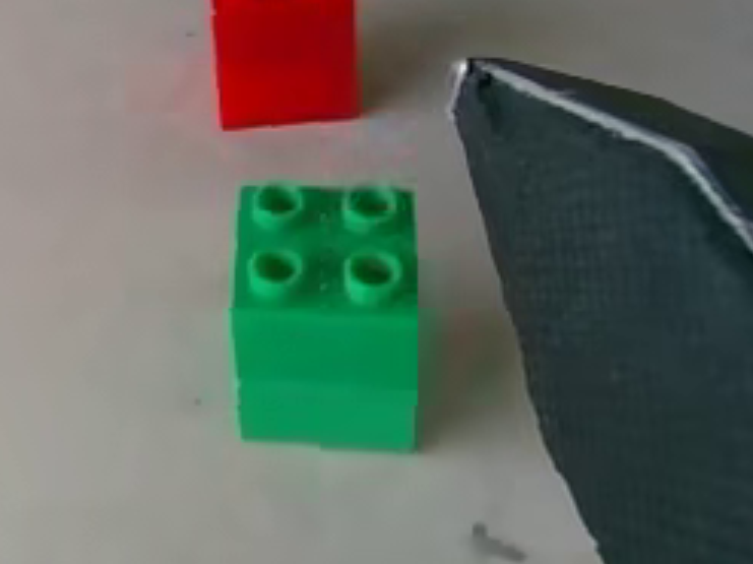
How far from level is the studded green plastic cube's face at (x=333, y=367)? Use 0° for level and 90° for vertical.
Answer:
80 deg.
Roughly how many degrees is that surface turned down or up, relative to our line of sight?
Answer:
Down by 44 deg.
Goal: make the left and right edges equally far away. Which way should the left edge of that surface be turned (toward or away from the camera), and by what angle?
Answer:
Turn it toward the camera by 4 deg.
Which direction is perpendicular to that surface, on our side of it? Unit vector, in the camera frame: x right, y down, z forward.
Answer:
(-0.01, 0.65, -0.76)
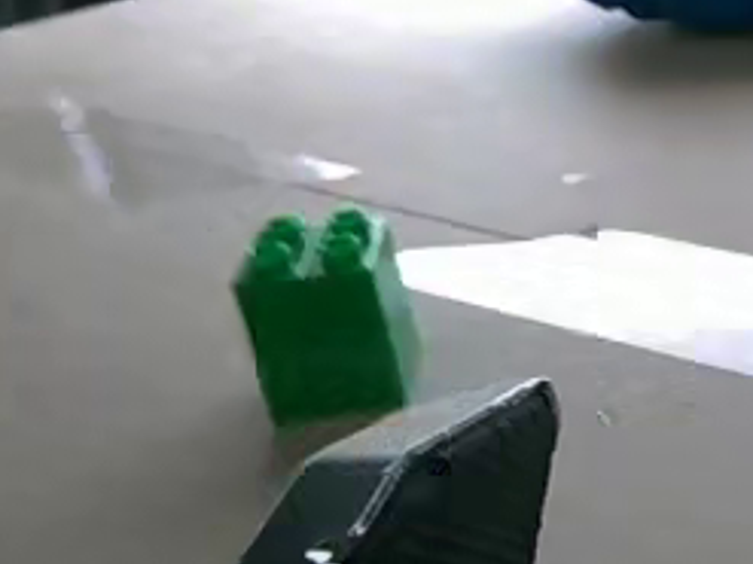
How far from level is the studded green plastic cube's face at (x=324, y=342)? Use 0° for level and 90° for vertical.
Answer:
86 deg.
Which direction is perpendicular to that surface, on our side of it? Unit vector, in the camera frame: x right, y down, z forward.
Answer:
(-0.05, 0.36, -0.93)
